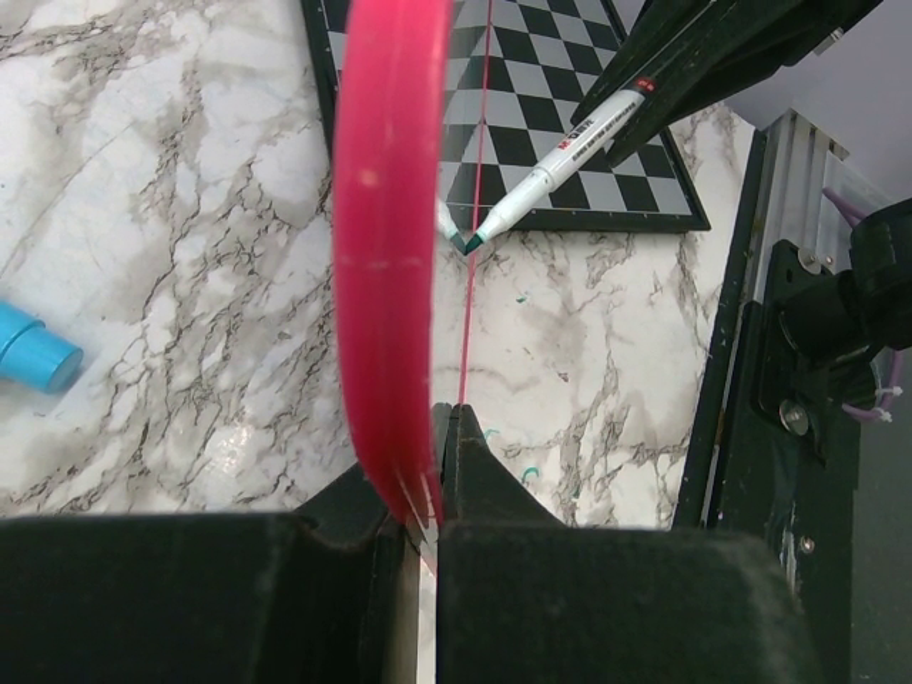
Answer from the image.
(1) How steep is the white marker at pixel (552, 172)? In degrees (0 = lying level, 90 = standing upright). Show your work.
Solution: Ends: right (650, 81); left (465, 252)
Axis, left to right (right, down, forward): [0.71, -0.68, 0.18]
Up: [0.37, -0.38, -0.85]
Result: 22 degrees
